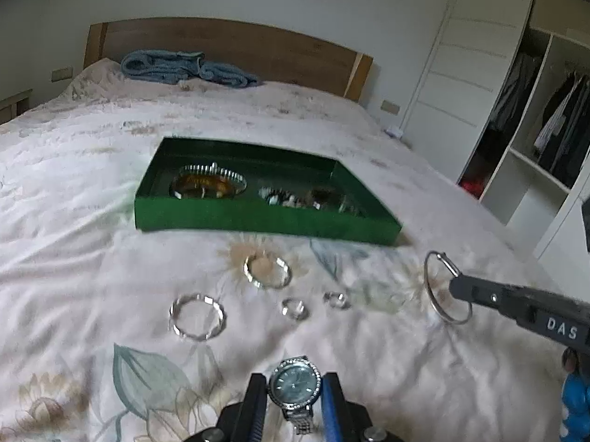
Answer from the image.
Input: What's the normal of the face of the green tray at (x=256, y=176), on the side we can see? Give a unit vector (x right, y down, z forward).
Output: (0.26, -0.87, -0.42)
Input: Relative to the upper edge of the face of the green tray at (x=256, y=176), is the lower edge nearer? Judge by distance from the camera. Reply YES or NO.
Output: YES
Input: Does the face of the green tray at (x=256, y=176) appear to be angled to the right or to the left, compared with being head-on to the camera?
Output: to the right
